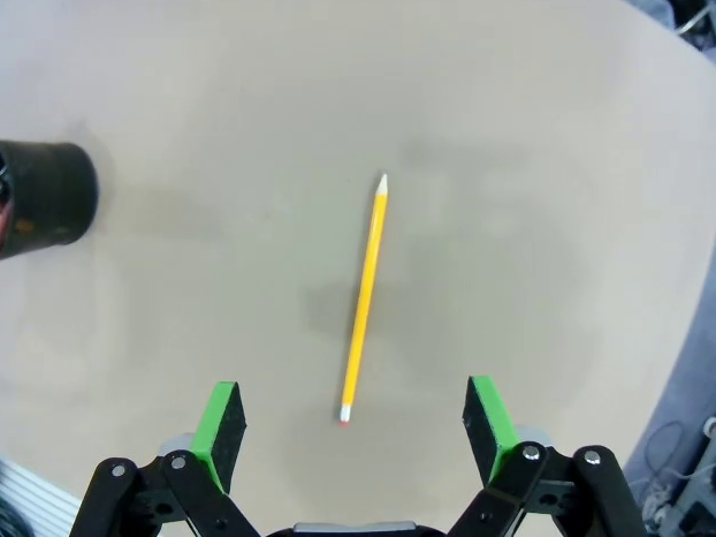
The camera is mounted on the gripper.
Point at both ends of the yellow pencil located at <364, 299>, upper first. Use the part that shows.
<385, 174> and <343, 424>
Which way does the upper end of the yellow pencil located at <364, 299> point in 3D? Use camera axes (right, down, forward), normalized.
(0.16, -0.97, -0.18)
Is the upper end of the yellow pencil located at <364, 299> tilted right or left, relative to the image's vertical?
Right
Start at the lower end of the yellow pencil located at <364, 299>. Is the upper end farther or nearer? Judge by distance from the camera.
Nearer
